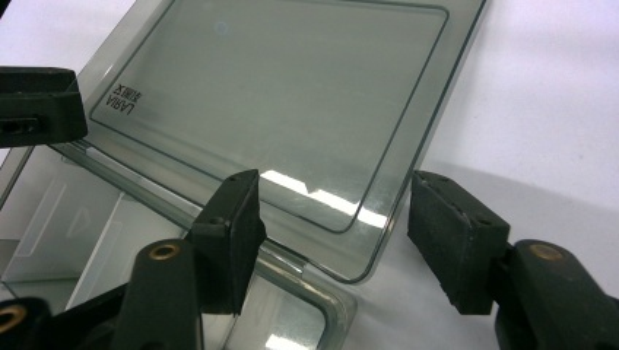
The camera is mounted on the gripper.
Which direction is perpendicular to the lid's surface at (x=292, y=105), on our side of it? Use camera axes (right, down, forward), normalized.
x=-0.33, y=-0.28, z=-0.90
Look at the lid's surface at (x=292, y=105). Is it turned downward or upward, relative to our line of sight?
up
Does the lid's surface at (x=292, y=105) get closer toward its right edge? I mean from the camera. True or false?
true
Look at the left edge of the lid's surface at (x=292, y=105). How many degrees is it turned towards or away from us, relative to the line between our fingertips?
away by 20 degrees
